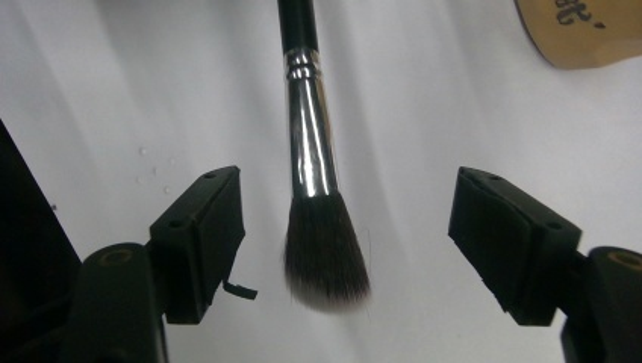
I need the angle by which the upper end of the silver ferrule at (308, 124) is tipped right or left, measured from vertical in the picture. left by 7 degrees
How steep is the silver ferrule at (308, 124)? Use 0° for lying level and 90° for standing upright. 13 degrees
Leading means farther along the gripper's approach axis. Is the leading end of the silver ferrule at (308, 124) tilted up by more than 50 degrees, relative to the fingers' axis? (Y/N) Y
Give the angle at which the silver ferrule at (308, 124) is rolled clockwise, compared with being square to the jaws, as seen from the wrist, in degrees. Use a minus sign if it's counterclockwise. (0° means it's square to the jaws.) -8
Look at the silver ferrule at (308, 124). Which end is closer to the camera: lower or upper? lower
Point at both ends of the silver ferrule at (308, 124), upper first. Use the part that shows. (298, 48) and (317, 195)
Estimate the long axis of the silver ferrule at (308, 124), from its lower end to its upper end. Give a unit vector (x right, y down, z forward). [-0.13, -0.99, 0.08]
